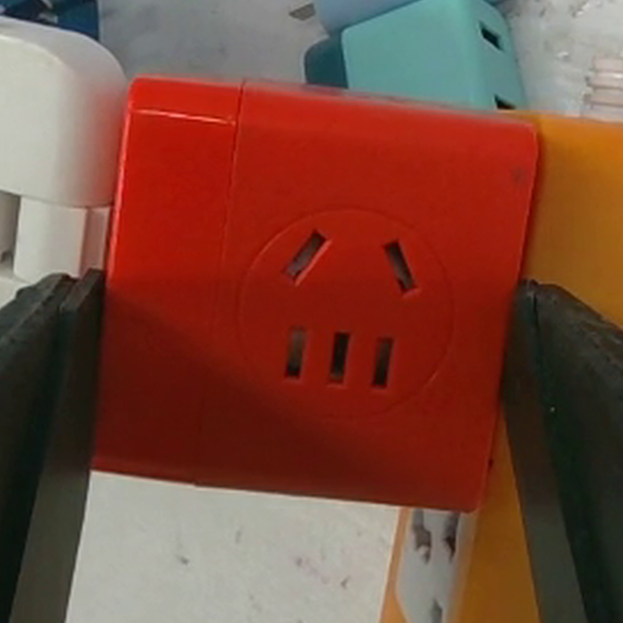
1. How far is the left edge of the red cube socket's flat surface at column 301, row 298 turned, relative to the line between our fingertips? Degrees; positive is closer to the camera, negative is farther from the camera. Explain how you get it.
Normal (right, down, forward): (0.06, 0.21, -0.97)
Line between the fingertips: (1.00, 0.00, -0.01)
Result: 4
